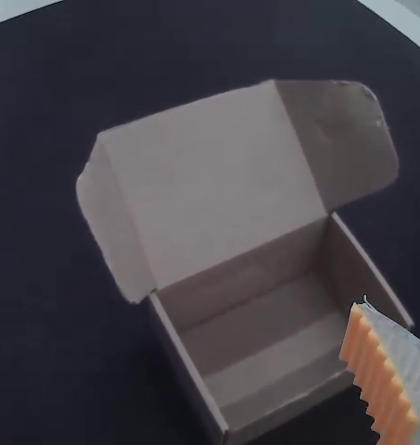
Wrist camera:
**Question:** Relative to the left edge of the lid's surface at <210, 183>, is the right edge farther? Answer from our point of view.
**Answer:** yes

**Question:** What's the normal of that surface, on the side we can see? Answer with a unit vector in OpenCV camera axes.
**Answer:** (0.30, -0.03, -0.95)

